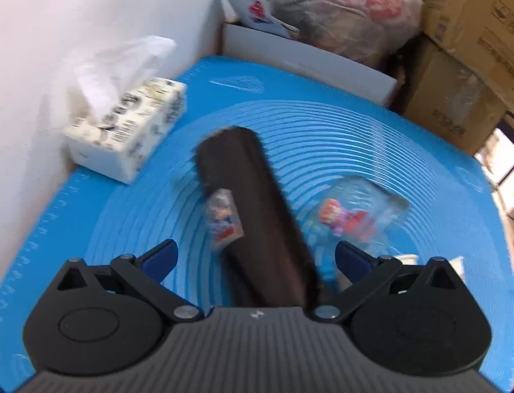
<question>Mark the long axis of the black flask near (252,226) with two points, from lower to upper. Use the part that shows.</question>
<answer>(291,319) and (215,132)</answer>
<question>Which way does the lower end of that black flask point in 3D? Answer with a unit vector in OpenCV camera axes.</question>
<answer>x=0.36, y=0.81, z=-0.47</answer>
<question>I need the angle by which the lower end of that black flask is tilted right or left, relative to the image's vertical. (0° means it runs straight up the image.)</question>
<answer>22 deg right</answer>
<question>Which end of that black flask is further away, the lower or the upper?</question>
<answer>the upper end</answer>
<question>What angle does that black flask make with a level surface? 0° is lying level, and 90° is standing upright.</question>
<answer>2 deg</answer>
